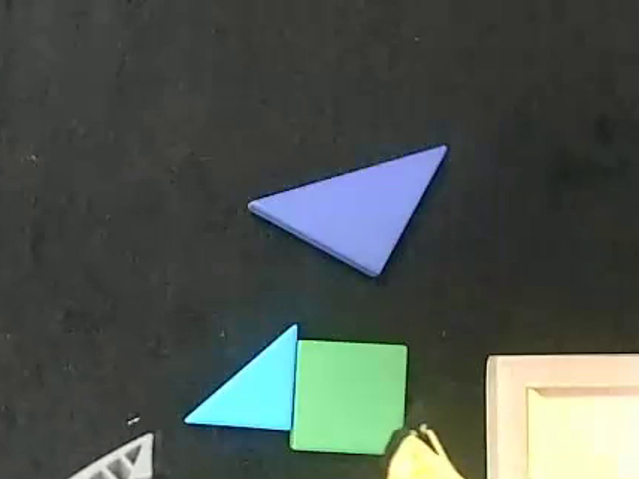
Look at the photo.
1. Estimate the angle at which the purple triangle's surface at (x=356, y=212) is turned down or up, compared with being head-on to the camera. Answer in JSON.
{"direction": "up", "degrees": 12}
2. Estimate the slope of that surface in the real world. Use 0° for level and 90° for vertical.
1°
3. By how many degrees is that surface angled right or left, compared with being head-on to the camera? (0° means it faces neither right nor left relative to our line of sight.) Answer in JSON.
{"direction": "right", "degrees": 11}
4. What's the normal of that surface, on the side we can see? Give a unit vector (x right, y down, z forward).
(0.14, -0.17, -0.98)
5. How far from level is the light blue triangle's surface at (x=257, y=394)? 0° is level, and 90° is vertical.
1°
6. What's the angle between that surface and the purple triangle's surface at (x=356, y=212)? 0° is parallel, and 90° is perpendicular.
1°
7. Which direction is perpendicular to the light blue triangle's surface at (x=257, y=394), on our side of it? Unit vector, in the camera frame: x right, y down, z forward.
(0.15, -0.17, -0.97)
